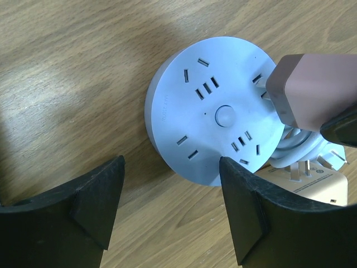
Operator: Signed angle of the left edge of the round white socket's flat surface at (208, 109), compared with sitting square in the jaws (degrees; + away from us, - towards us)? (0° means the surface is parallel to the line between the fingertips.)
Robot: -15
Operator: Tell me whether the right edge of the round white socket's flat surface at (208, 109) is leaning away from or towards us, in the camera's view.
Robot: away from us
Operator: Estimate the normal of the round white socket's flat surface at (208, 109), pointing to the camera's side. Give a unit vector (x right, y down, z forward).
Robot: (0.26, 0.18, -0.95)
